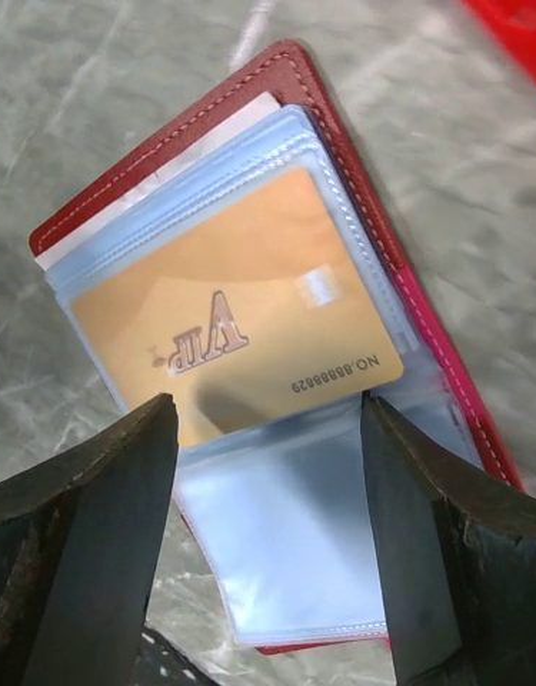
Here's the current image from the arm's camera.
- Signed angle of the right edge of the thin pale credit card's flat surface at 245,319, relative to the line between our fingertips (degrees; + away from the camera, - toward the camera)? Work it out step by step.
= Normal (right, down, forward): [-0.40, 0.32, -0.86]
Line between the fingertips: [1.00, 0.00, -0.05]
Result: -21
